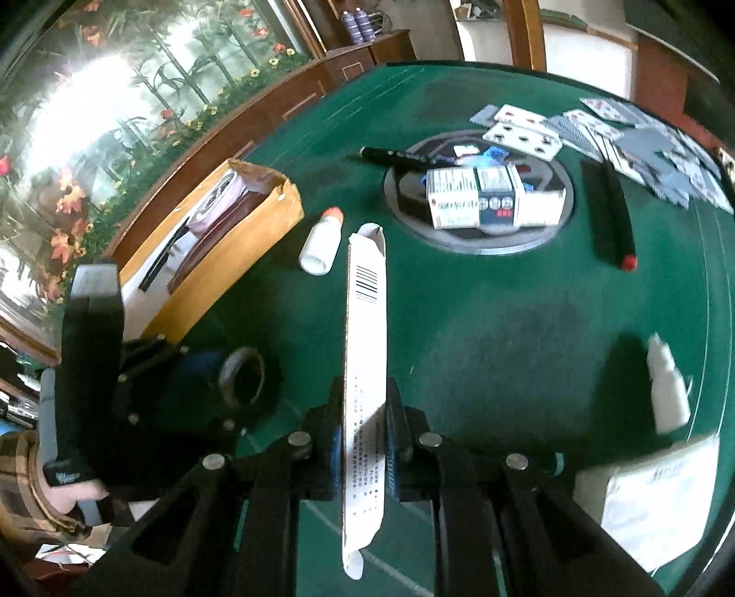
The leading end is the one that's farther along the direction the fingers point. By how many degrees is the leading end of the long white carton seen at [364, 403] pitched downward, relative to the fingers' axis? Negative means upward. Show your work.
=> Ends: upper [367, 223]; lower [361, 579]
Axis, lower to upper (right, down, forward): (0.01, -0.93, 0.36)
Fingers: (-0.01, -0.22, 0.98)
Result: -57
